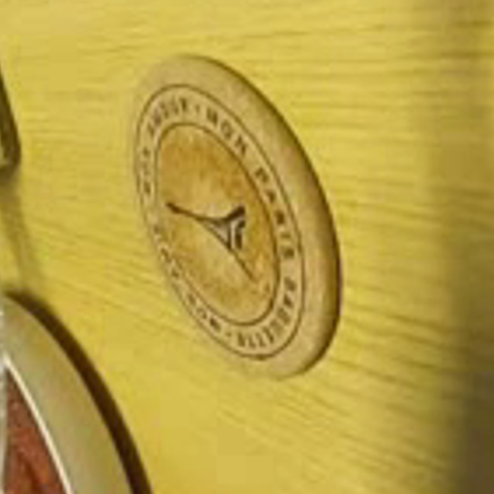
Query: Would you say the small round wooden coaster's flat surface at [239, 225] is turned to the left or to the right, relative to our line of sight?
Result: left
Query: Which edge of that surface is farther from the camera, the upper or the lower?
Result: lower
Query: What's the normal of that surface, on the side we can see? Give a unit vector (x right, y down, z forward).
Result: (-0.84, 0.34, -0.43)
